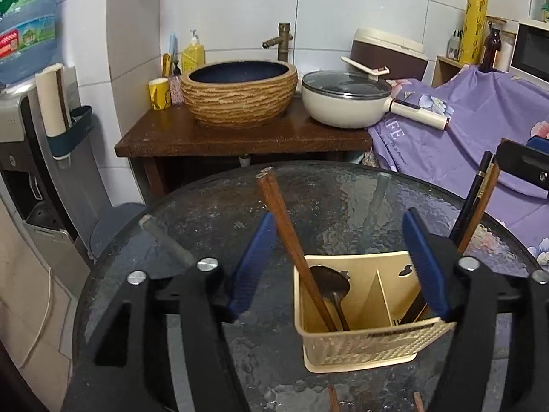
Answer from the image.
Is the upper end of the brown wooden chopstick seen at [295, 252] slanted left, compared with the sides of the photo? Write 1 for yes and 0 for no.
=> 1
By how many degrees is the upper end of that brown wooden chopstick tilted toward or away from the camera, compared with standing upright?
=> Away by 14°
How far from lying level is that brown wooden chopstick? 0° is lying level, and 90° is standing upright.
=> 68°
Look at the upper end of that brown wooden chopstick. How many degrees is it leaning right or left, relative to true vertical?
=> Left by 18°
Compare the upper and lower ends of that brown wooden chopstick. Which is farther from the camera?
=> Lower
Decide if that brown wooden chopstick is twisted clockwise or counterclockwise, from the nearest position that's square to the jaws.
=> Counterclockwise
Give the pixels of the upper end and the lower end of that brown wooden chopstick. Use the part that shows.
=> [262, 169] and [334, 331]
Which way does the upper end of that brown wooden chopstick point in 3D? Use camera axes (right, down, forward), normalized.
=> (-0.33, -0.85, -0.41)
